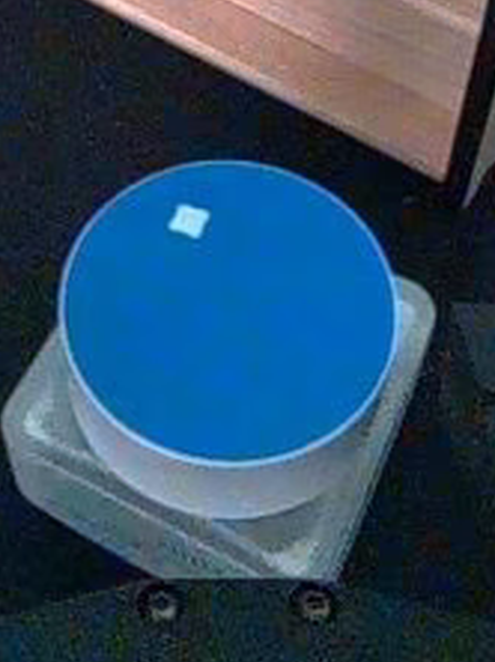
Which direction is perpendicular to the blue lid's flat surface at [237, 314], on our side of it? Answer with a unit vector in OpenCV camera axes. x=0.03, y=-0.47, z=-0.88
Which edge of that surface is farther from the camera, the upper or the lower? Upper.
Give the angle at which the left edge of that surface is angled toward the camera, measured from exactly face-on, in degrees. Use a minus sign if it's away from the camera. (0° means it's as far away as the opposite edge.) 2
